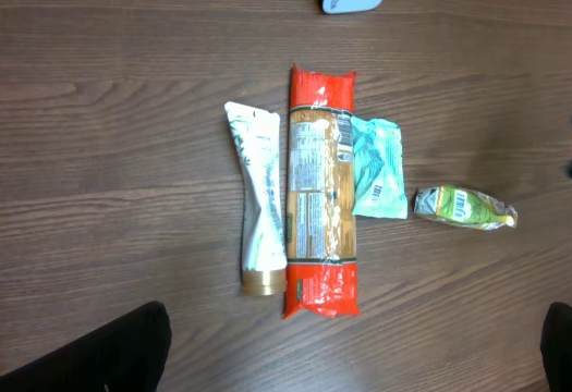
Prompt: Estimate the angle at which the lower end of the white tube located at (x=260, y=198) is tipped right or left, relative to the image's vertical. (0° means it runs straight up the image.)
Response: Right by 5 degrees

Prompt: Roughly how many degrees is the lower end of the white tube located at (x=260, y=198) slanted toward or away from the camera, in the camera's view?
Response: Toward by 8 degrees

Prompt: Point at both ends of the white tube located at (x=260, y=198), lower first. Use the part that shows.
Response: (x=268, y=295) and (x=252, y=102)

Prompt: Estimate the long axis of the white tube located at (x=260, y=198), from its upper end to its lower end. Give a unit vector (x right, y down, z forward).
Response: [0.09, 0.99, -0.14]

